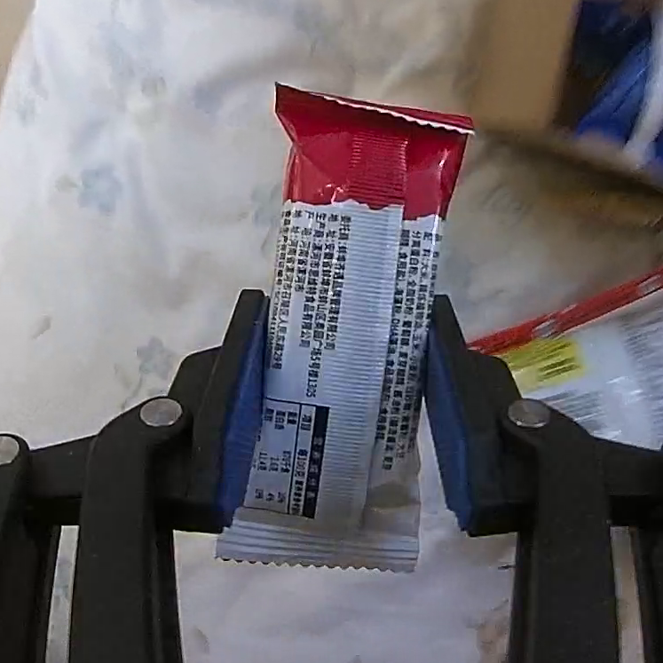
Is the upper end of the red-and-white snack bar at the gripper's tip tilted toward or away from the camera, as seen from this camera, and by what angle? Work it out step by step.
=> Ends: upper [369, 94]; lower [317, 574]
Axis, lower to upper (right, down, forward): x=0.11, y=-0.99, z=-0.06
Result: 5 deg toward
